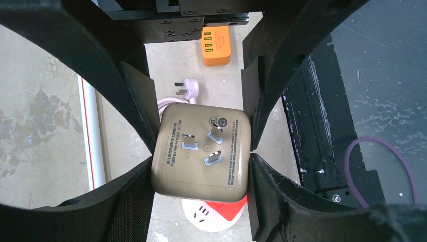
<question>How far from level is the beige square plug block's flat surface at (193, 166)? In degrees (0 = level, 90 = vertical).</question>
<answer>13°</answer>
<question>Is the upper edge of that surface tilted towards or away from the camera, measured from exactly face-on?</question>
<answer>away</answer>
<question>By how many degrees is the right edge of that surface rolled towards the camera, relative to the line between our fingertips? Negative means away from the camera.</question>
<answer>-3</answer>
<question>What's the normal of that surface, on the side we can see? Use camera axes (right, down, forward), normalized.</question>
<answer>[0.06, -0.34, -0.94]</answer>
